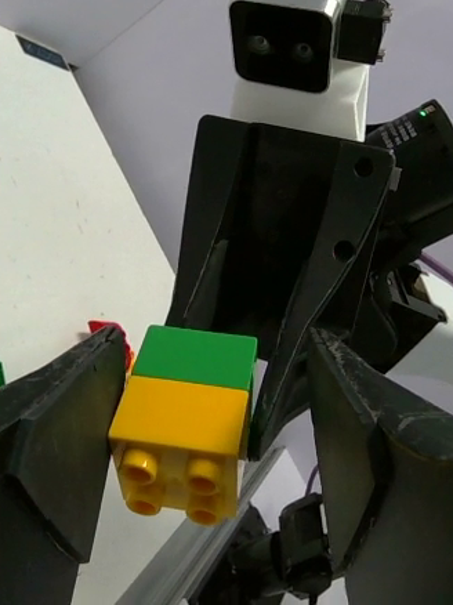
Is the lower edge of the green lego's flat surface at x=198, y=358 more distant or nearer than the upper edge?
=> Nearer.
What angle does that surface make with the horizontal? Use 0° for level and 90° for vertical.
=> 54°.
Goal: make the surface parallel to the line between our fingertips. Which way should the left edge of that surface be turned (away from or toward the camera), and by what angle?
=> Turn it away from the camera by 2°.
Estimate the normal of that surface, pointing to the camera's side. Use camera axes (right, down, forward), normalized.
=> x=0.02, y=-0.73, z=-0.68
